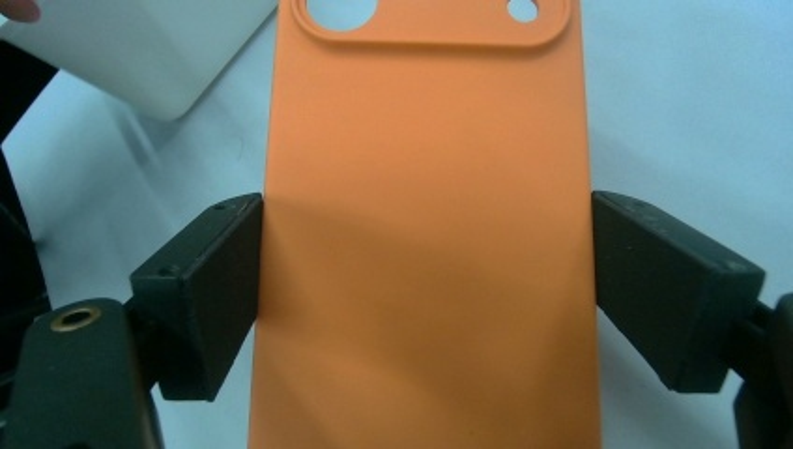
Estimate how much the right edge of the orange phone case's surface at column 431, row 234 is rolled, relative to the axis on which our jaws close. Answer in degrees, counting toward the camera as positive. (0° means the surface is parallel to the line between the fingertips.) 1
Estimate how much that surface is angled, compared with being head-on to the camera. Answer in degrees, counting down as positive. -3
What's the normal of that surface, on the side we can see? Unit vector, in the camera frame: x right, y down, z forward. (-0.01, -0.08, -1.00)
